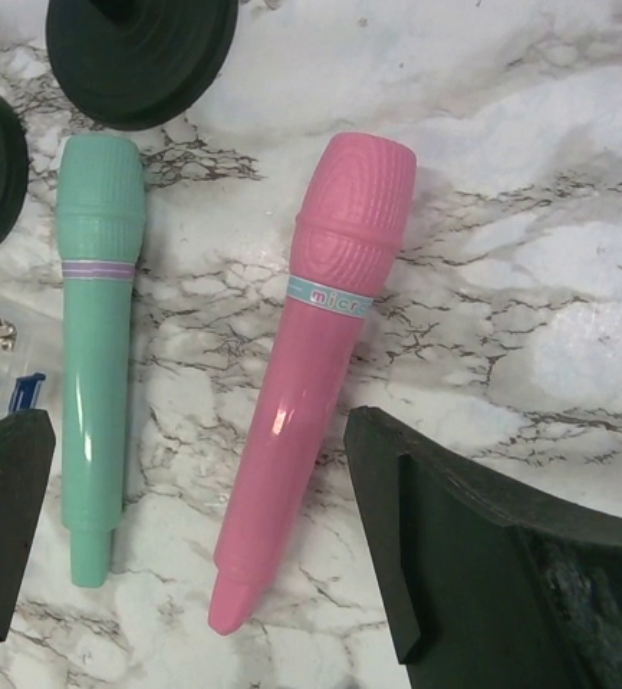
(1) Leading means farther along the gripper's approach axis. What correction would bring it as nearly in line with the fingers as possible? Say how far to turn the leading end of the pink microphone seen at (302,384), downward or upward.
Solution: turn it 54 degrees downward
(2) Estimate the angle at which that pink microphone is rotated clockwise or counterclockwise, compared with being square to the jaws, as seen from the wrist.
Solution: 18 degrees clockwise
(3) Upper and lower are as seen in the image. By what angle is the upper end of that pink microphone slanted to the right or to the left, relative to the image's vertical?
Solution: 17 degrees to the right
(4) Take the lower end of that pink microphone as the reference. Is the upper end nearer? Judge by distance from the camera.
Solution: yes
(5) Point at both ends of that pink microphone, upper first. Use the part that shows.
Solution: (376,136) and (225,636)
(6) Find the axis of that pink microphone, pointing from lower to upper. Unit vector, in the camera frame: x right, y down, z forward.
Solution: (0.28, -0.94, -0.18)
